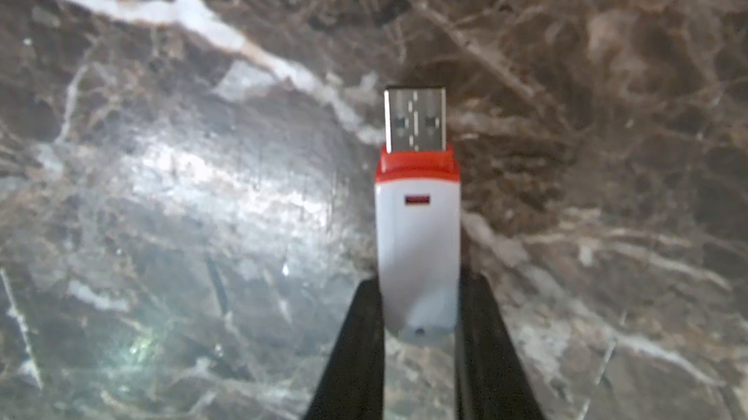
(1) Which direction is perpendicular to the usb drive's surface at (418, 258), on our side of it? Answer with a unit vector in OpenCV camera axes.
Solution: x=-0.13, y=0.54, z=-0.83
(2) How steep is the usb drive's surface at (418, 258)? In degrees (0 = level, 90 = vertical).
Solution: 2 degrees
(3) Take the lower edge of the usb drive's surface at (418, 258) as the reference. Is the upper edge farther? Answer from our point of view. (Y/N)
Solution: N
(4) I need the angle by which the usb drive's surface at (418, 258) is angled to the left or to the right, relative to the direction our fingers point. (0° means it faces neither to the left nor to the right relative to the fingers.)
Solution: to the left by 1 degree
